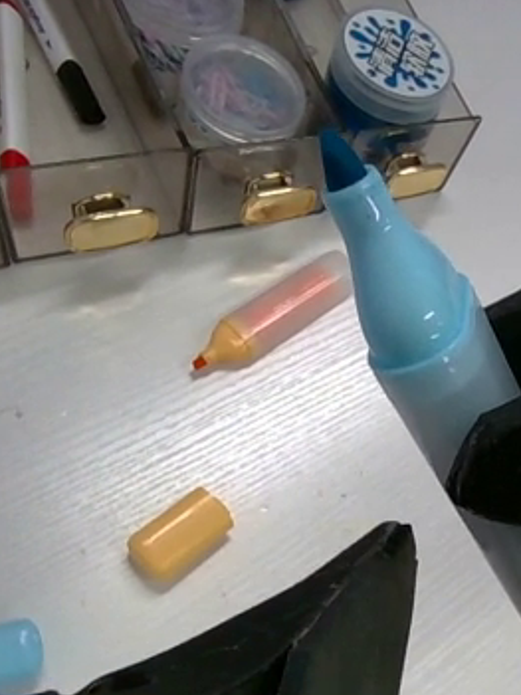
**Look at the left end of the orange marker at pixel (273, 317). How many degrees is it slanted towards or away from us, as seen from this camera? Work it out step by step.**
Ends: left (192, 374); right (351, 263)
Axis, right to left (right, down, forward): (-0.74, 0.56, -0.37)
Result: Towards by 24°

